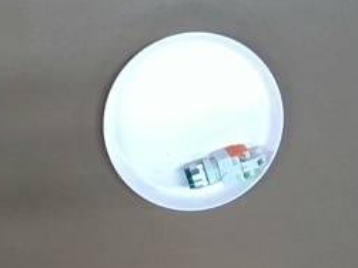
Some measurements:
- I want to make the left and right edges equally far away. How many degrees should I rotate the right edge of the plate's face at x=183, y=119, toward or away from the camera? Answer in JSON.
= {"turn": "toward", "degrees": 8}
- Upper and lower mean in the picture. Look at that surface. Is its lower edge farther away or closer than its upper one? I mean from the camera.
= Farther away.
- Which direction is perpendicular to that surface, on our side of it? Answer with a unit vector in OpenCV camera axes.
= (0.13, 0.21, -0.97)
